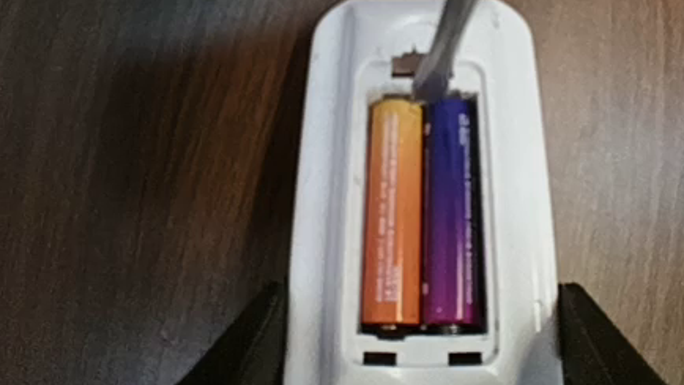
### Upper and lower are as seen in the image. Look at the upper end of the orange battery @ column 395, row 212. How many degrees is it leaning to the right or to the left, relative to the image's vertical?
2° to the right.

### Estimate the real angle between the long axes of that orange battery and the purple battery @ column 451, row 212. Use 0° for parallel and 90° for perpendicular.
2°.

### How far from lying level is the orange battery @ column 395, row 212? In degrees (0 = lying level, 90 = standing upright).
20°.

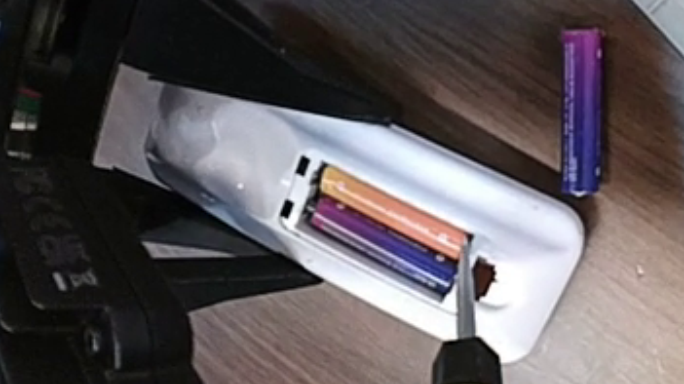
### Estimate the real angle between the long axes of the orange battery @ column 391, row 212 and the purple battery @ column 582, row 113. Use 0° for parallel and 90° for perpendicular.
67°.

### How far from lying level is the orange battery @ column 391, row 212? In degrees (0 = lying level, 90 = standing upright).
8°.

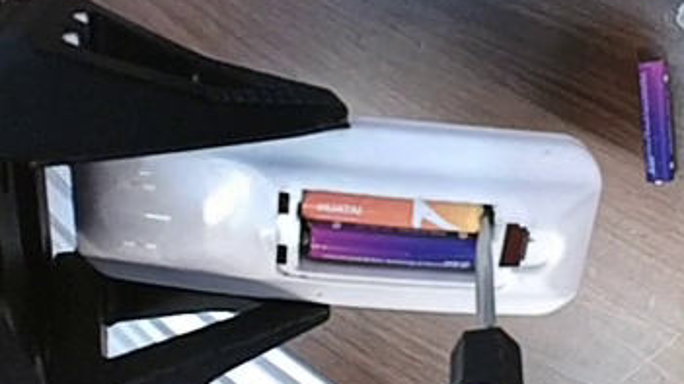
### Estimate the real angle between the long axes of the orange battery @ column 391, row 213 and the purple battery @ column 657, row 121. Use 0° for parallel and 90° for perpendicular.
77°.

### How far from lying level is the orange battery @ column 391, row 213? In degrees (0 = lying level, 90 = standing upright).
33°.

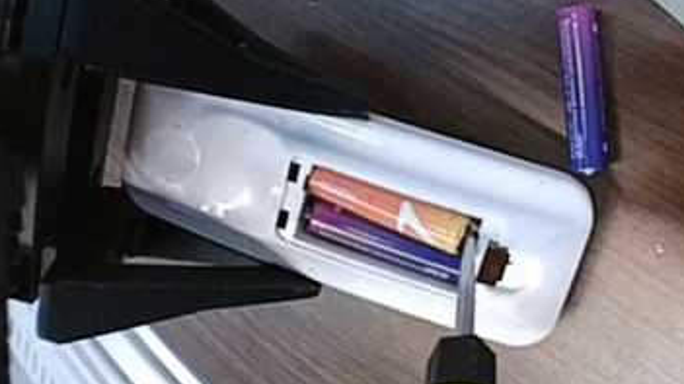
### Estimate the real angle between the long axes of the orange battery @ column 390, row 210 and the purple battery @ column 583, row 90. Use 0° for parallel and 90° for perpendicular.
66°.

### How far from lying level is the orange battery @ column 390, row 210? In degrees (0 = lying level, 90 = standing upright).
21°.

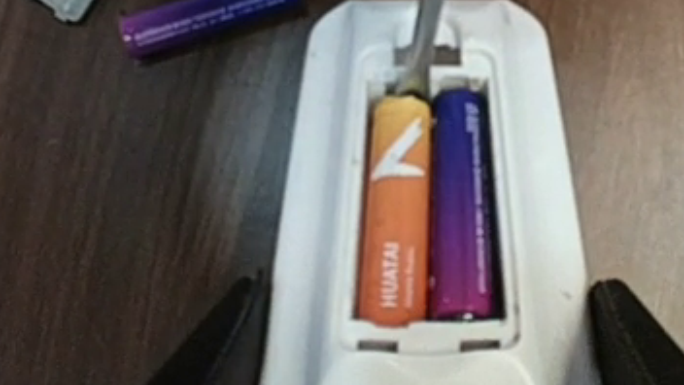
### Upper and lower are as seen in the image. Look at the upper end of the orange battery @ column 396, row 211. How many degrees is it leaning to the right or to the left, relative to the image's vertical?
6° to the right.

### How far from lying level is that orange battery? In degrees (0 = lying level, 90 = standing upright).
24°.

